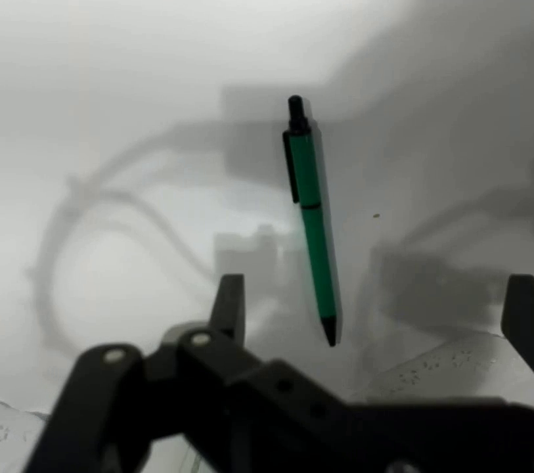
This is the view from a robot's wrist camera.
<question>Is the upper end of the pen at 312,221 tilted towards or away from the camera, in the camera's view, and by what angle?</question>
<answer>Towards the camera by 25 deg</answer>
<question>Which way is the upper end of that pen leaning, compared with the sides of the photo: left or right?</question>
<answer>Left</answer>
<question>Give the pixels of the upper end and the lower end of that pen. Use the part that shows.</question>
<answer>290,96 and 333,345</answer>
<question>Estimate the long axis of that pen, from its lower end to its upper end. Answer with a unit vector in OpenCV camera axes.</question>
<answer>[-0.20, -0.89, -0.41]</answer>
